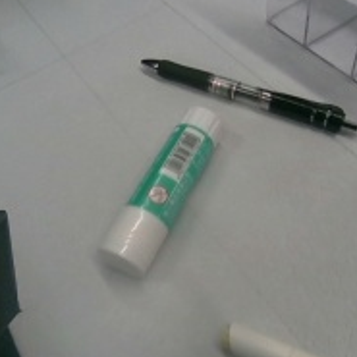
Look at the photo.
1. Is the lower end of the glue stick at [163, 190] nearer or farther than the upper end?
nearer
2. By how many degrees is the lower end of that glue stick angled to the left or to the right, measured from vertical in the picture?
31 deg left
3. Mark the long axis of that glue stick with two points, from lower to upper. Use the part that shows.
[115, 269] and [211, 111]
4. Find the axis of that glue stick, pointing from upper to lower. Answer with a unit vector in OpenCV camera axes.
[-0.46, 0.76, -0.46]
